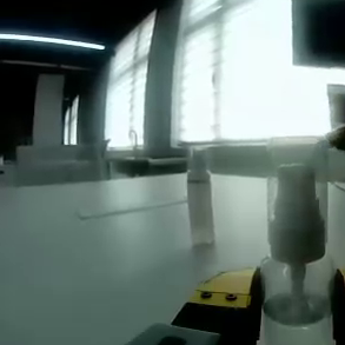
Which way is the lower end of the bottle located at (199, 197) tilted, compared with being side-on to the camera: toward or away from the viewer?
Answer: away
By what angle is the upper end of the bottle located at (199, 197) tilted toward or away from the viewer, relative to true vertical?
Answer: toward by 2 degrees
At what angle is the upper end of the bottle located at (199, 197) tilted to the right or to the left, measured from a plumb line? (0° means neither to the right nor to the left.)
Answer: right by 1 degree
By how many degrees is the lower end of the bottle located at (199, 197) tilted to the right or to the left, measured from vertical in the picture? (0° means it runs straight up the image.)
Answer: right by 3 degrees
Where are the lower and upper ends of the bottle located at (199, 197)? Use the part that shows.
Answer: (203, 244) and (197, 148)
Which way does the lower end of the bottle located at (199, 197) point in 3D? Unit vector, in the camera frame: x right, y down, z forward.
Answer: (0.05, 0.99, 0.12)
